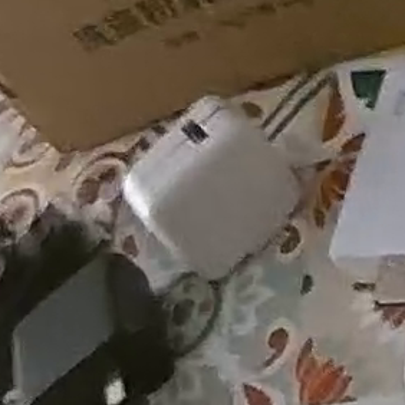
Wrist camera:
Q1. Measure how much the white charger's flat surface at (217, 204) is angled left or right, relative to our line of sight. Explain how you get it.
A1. Normal (right, down, forward): x=0.37, y=0.46, z=-0.81
Result: 26° right

